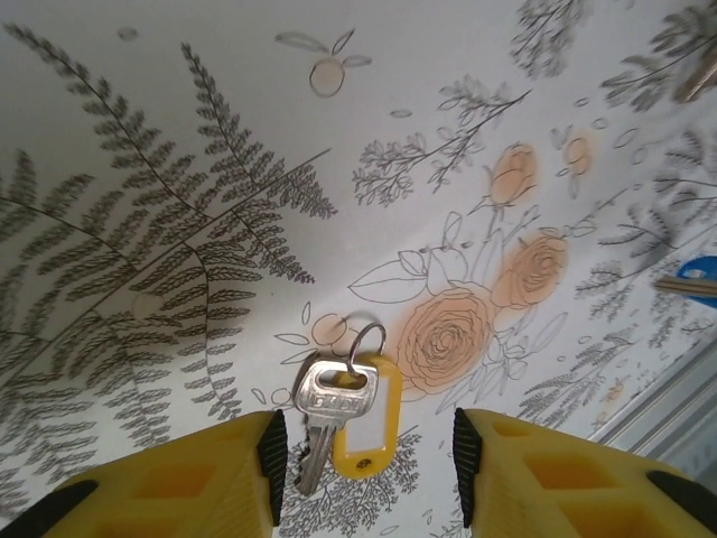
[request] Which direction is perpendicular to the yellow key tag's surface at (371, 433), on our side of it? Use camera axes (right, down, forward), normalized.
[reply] [0.30, 0.38, -0.87]
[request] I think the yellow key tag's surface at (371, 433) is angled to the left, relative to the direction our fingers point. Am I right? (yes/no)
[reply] no
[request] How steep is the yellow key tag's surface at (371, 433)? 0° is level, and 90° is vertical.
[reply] 6°
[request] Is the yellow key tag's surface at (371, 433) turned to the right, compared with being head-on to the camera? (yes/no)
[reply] yes
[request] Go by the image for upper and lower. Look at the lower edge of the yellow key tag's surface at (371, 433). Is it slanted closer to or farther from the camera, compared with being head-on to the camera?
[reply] farther
